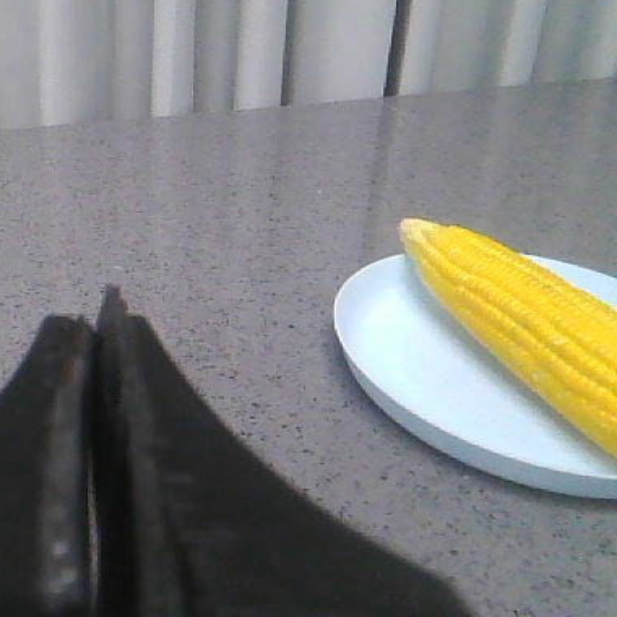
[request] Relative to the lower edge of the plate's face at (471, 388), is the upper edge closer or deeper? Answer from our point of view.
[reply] deeper
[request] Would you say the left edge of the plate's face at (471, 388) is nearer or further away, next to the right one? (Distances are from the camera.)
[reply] nearer
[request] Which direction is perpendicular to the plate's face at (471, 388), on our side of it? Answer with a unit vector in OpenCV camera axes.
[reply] x=0.13, y=-0.83, z=-0.53
